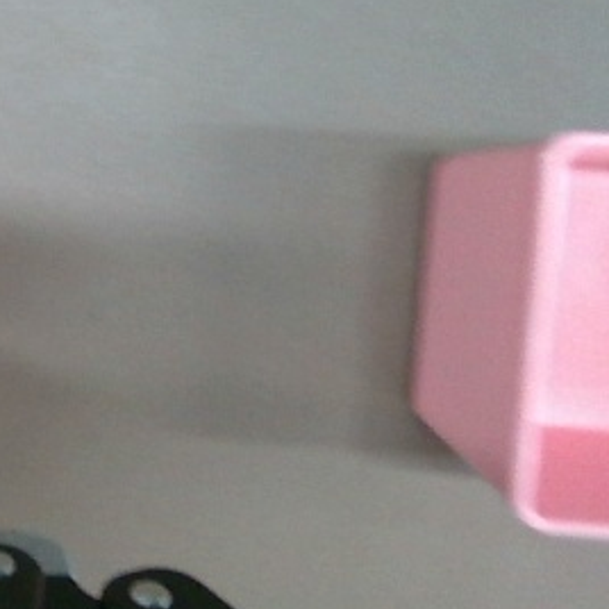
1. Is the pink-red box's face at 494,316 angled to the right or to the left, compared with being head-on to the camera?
left
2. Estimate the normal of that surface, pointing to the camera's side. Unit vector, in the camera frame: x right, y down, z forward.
x=-0.96, y=-0.07, z=-0.27
